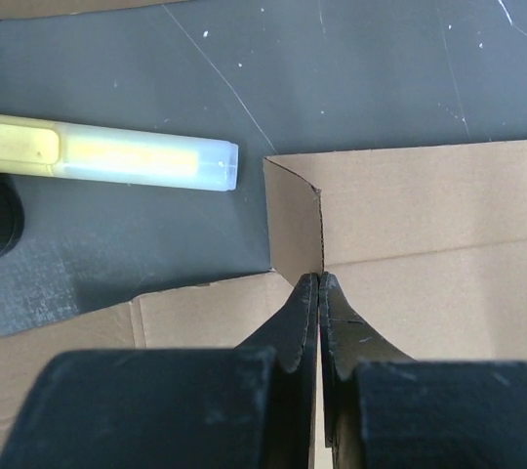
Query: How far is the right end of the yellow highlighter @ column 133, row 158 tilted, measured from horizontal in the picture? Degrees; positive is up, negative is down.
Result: -7
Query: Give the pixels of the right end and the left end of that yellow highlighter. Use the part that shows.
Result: column 237, row 169 and column 0, row 142
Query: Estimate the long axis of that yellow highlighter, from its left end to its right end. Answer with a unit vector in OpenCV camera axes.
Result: [0.99, 0.07, 0.13]
